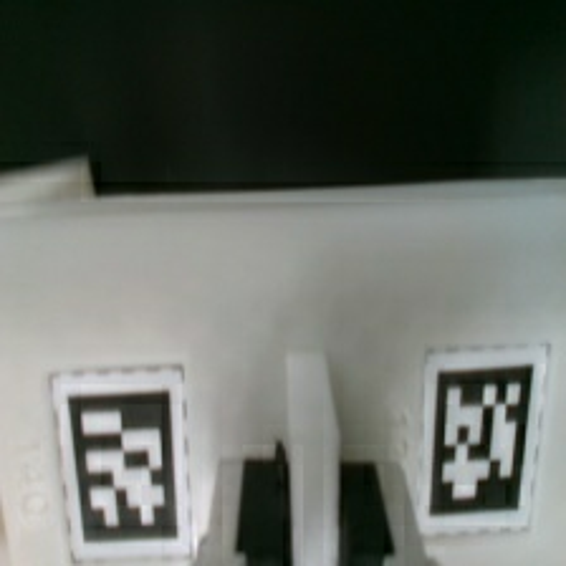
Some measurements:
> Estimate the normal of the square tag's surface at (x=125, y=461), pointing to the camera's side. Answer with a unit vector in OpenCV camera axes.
[0.01, 0.25, -0.97]
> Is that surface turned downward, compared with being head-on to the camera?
Yep.
